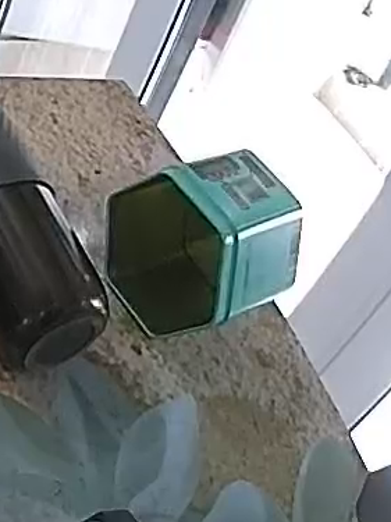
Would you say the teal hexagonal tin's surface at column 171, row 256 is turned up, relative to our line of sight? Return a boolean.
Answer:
false
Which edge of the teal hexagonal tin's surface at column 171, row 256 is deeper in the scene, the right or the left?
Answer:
left
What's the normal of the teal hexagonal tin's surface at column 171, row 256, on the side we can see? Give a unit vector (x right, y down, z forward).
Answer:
x=-0.64, y=0.25, z=-0.73
